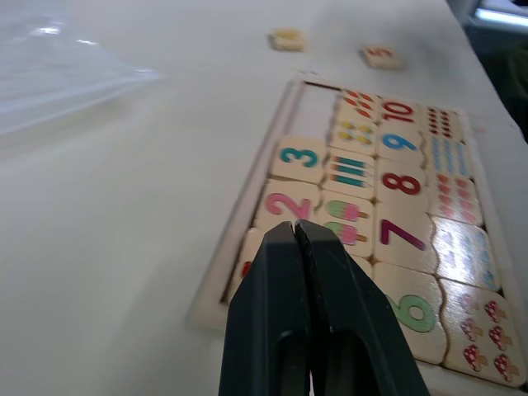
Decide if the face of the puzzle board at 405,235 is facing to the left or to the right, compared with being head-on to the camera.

Right.

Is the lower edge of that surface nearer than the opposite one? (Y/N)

Y

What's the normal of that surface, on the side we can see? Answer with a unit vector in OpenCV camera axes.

(0.09, -0.66, -0.74)

